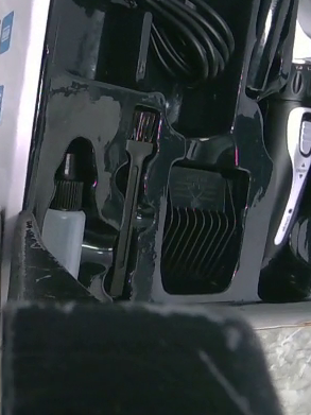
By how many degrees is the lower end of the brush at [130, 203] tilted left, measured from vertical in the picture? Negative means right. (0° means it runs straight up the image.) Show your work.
Ends: lower [114, 297]; upper [146, 110]
Result: 10
